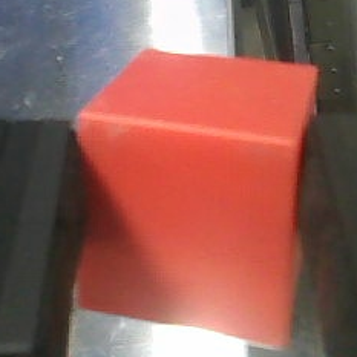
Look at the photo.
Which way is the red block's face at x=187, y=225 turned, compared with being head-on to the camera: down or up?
down

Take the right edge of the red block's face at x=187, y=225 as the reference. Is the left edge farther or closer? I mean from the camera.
farther

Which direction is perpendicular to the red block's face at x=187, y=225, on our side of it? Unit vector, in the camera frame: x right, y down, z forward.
[-0.22, 0.53, -0.82]

